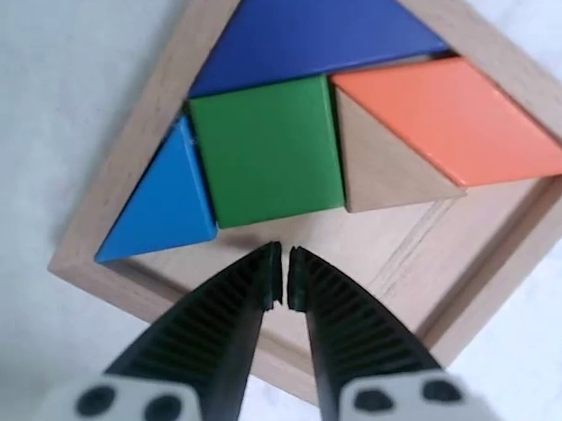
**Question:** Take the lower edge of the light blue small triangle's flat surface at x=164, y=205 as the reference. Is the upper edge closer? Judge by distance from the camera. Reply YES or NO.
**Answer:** YES

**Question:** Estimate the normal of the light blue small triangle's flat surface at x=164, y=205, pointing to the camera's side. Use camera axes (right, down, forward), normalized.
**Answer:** (-0.02, 0.26, -0.96)

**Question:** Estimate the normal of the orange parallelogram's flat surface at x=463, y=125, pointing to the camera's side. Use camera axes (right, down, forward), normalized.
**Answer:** (-0.01, 0.30, -0.95)

